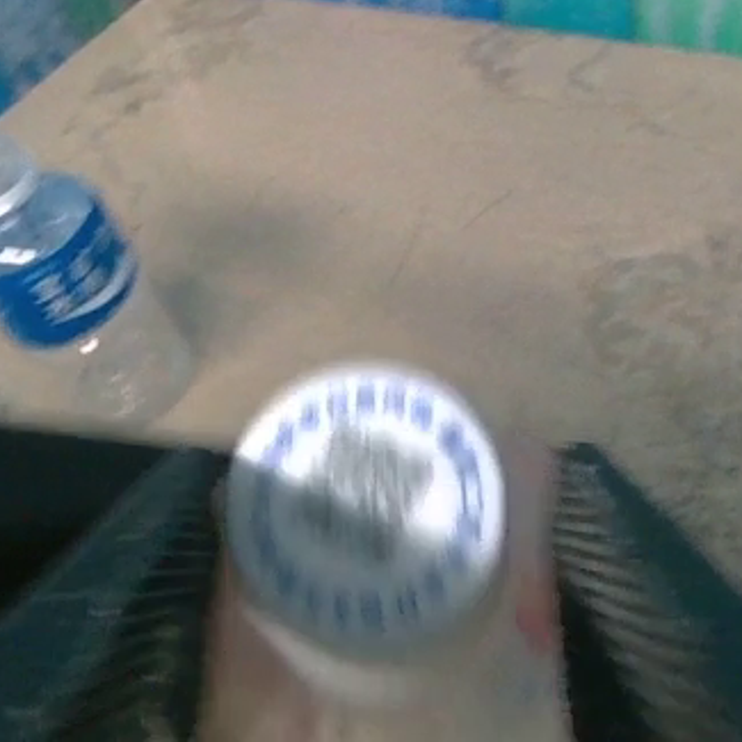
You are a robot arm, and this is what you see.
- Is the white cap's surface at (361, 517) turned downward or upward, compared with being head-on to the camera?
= up
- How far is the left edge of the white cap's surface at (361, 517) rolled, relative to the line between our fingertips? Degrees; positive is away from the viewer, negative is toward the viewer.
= 6
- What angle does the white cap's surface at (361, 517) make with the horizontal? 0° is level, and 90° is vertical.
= 15°
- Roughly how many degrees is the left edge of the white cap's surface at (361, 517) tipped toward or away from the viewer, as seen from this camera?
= away by 8°
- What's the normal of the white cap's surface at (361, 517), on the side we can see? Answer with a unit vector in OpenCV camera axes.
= x=-0.13, y=-0.38, z=-0.92
